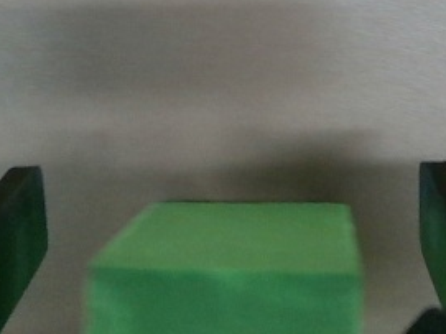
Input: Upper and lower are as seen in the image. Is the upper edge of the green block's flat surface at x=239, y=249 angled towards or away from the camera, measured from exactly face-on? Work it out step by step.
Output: Normal (right, down, forward): [0.00, -0.99, -0.16]
Result: away from the camera
